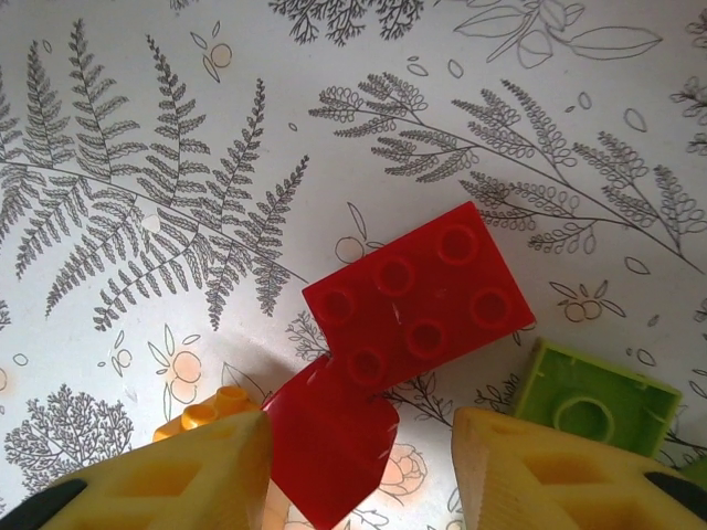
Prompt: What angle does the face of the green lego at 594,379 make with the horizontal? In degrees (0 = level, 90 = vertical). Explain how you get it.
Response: Normal (right, down, forward): (-0.28, -0.08, -0.96)
Up: (-0.24, 0.04, -0.97)
Result: 7°

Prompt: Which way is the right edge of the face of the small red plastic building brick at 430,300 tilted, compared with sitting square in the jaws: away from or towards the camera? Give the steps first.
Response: Normal (right, down, forward): (-0.20, 0.03, -0.98)
Line between the fingertips: (1.00, -0.02, -0.01)
Result: towards

